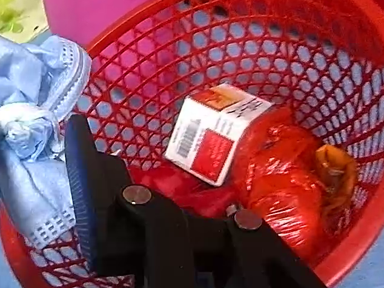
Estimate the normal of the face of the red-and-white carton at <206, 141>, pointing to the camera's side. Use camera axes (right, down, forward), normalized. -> (-0.41, 0.24, -0.88)
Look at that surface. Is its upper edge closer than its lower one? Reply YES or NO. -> YES
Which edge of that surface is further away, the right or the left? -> the left edge
